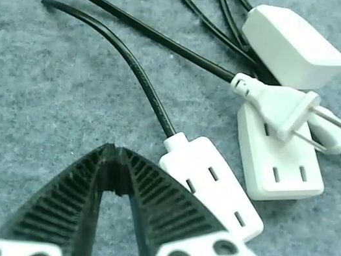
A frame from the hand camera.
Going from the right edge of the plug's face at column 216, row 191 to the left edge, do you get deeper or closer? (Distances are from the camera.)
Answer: Closer.
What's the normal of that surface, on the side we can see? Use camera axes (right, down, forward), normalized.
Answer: [0.08, -0.30, -0.95]
